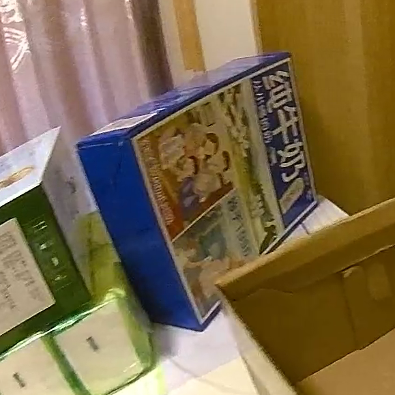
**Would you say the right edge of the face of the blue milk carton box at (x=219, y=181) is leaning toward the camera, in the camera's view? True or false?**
False.

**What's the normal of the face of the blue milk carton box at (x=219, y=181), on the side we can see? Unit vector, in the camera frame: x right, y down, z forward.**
x=0.72, y=0.01, z=-0.70

